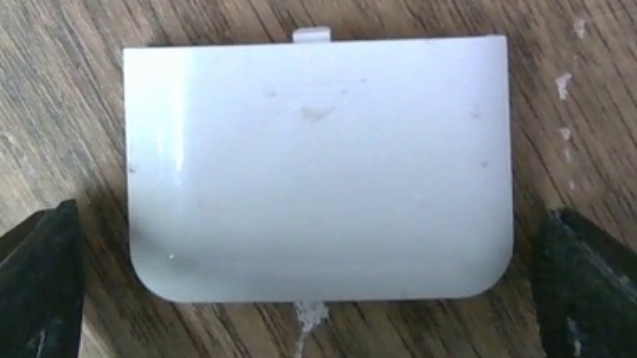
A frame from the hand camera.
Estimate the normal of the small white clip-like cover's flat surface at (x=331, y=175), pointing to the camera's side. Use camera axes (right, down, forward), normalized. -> [-0.03, 0.31, -0.95]
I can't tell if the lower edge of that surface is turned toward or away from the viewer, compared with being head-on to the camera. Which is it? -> away from the viewer
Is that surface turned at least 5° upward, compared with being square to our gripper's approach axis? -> yep
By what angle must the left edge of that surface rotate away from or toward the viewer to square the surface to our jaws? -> turn it 1° toward the viewer
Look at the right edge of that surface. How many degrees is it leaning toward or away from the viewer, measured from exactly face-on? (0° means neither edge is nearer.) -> 1° toward the viewer
